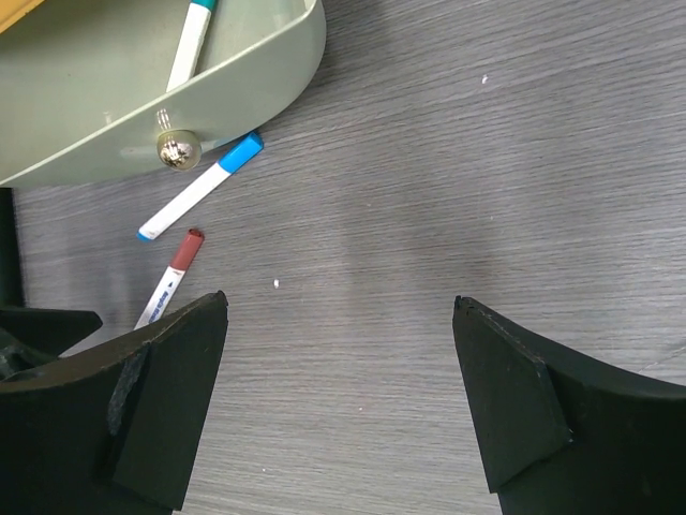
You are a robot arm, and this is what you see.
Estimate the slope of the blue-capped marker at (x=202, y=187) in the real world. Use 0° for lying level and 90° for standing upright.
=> 3 degrees
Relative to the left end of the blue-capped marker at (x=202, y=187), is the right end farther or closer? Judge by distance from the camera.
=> closer
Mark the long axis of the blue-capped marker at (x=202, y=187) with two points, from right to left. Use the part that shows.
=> (x=260, y=137) and (x=141, y=239)
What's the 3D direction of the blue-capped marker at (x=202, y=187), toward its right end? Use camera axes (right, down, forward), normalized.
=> x=0.78, y=-0.47, z=-0.42
